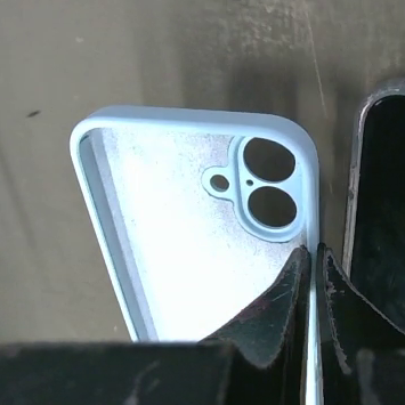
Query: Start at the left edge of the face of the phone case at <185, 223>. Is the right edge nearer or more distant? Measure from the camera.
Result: Nearer.
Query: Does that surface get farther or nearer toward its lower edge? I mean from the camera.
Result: Farther.
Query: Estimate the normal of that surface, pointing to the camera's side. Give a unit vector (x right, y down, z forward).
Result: [-0.36, 0.54, -0.76]
